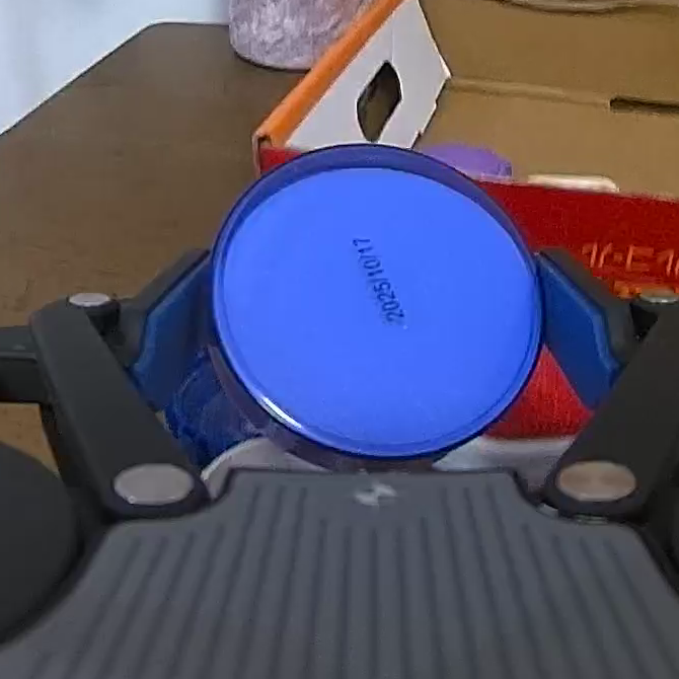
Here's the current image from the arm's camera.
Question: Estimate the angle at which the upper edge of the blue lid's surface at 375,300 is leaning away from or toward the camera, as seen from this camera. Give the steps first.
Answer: Normal (right, down, forward): (0.07, -0.38, -0.92)
Result: Away by 25 degrees

